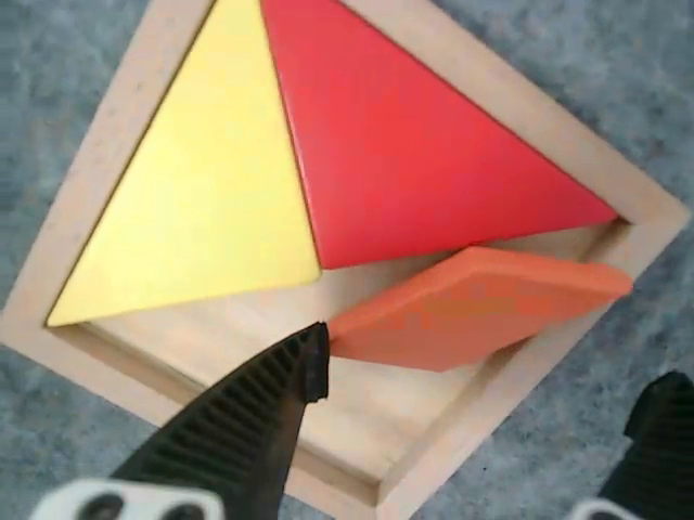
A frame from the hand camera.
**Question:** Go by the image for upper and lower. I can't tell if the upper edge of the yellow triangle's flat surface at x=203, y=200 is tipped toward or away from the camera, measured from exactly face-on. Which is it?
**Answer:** Toward

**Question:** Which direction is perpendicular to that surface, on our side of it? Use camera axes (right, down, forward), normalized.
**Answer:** (-0.04, 0.34, -0.94)

